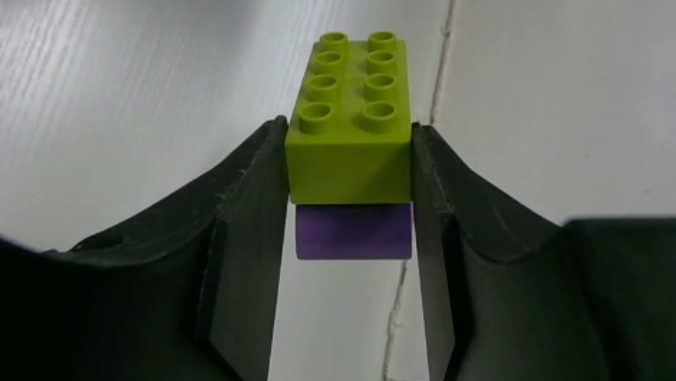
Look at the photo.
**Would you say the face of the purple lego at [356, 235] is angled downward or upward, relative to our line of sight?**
down

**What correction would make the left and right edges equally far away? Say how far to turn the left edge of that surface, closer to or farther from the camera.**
turn it 3° closer to the camera

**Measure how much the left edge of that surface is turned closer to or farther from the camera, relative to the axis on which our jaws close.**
1° farther

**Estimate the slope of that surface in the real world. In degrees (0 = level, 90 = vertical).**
38°

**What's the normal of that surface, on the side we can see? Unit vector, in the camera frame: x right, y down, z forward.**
x=-0.07, y=0.43, z=-0.90

